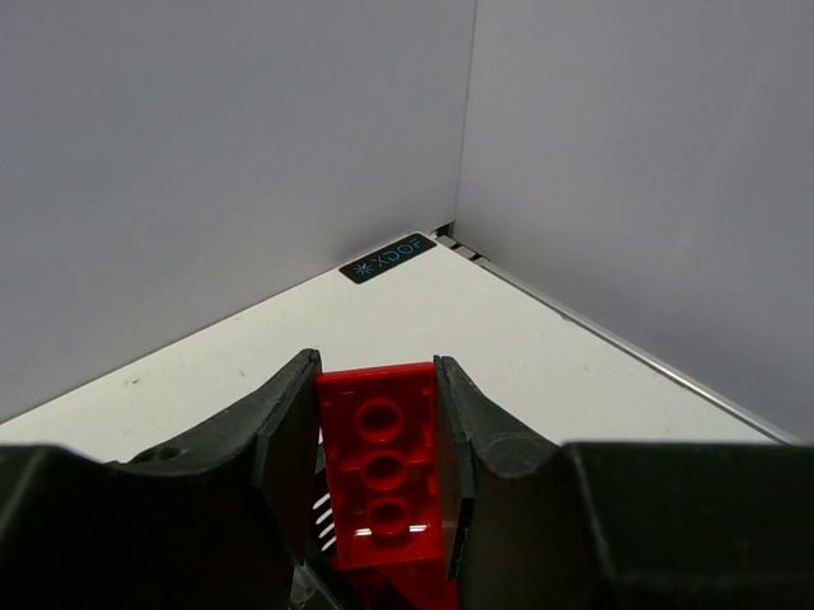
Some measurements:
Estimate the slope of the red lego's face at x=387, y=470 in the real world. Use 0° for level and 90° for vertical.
62°
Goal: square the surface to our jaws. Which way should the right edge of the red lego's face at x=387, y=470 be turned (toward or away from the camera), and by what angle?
turn it 3° toward the camera
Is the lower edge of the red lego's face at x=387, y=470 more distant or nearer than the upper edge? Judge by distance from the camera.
more distant
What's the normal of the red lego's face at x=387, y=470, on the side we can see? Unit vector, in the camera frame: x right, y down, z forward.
(0.05, 0.21, -0.98)
